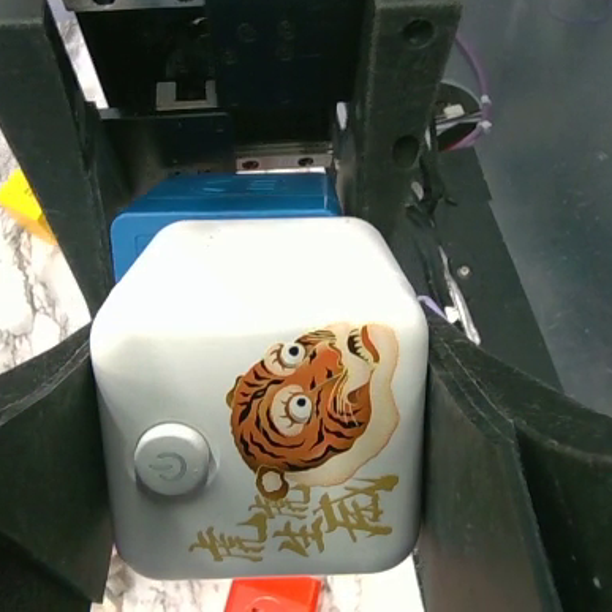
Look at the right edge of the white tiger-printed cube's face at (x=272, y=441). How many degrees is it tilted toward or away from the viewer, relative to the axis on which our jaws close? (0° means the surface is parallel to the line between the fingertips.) 1 degree away.
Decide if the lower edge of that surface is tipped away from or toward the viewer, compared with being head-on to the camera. Away.
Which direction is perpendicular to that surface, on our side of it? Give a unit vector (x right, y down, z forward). (0.02, 0.36, -0.93)
